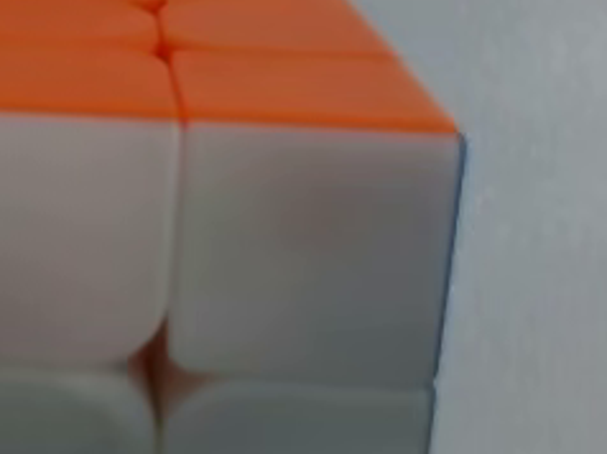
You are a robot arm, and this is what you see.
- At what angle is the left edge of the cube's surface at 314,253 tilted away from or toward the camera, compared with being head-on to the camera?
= Toward the camera by 11°
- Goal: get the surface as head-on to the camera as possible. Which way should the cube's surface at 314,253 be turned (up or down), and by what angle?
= Turn it up by 17°
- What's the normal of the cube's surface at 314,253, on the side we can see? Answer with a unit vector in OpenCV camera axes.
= x=0.17, y=0.27, z=-0.95
